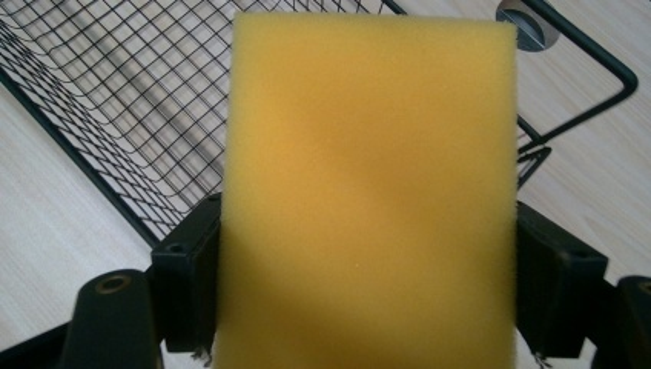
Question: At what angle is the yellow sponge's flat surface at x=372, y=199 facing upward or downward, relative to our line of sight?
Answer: 3° down

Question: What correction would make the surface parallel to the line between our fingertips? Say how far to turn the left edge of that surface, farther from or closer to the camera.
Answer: 0°

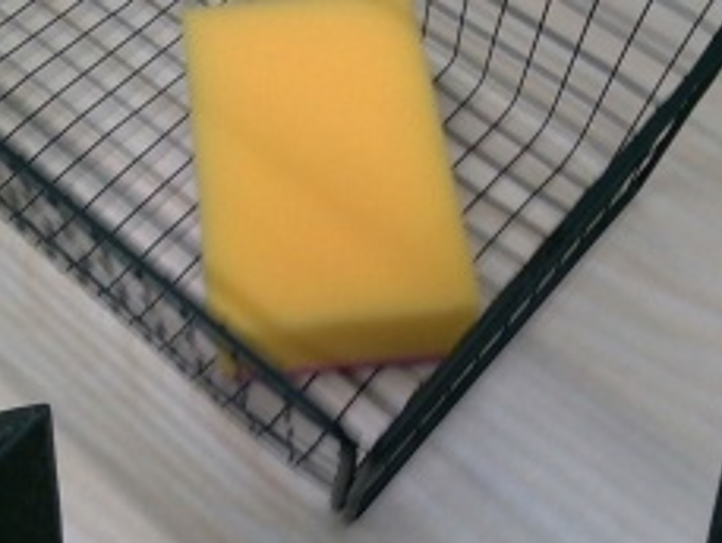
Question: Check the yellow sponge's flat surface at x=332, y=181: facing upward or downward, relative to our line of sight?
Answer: up

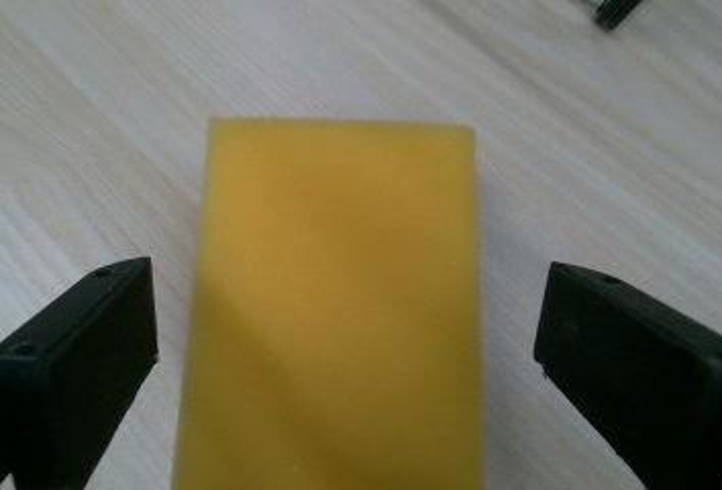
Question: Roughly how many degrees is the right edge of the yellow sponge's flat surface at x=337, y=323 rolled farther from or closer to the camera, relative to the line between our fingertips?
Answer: 1° closer

